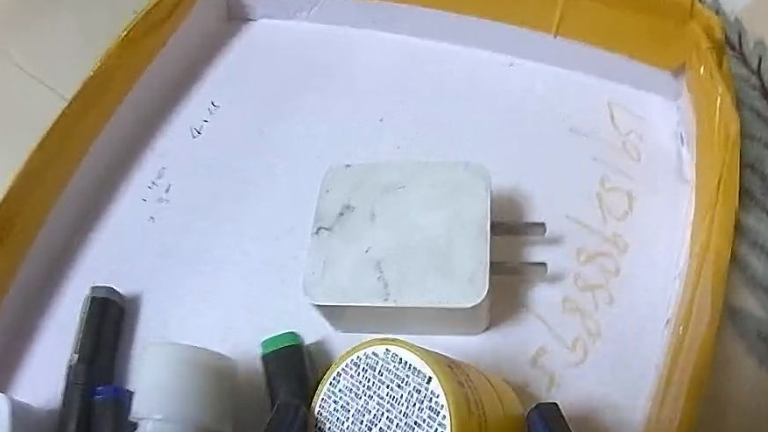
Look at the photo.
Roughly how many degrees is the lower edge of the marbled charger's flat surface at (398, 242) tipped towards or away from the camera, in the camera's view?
27° towards the camera
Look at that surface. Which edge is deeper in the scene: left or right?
the left edge
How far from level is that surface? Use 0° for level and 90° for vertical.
1°
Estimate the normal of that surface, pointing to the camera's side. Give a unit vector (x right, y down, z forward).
x=-0.20, y=-0.49, z=-0.85
